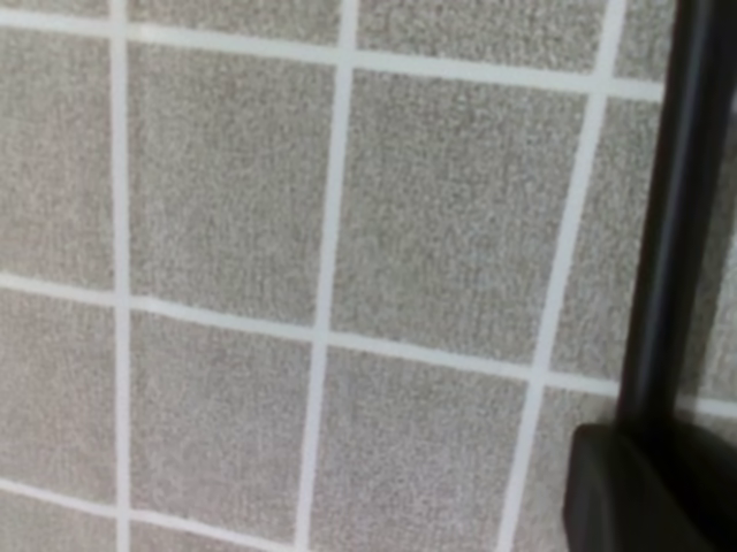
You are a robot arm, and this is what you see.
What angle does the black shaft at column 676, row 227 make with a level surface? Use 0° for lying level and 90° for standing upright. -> 4 deg.
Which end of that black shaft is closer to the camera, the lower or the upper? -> The upper end.
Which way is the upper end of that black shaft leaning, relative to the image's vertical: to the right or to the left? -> To the right.
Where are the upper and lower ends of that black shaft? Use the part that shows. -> column 711, row 0 and column 643, row 437
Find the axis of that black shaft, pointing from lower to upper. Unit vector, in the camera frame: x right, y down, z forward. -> x=0.03, y=-0.97, z=-0.26
